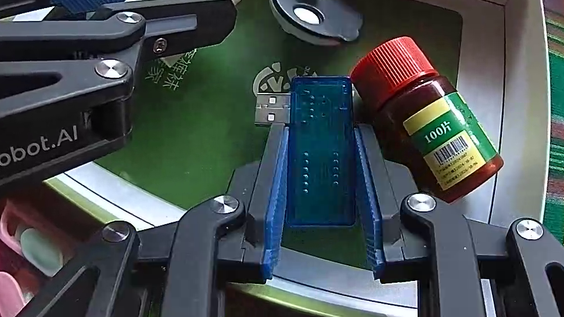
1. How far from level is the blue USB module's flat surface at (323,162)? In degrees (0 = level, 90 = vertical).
5 degrees
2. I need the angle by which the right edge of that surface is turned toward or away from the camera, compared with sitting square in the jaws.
5 degrees toward the camera
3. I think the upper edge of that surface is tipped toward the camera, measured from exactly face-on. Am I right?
no
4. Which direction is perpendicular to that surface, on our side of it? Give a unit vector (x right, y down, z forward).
x=-0.16, y=-0.23, z=-0.96
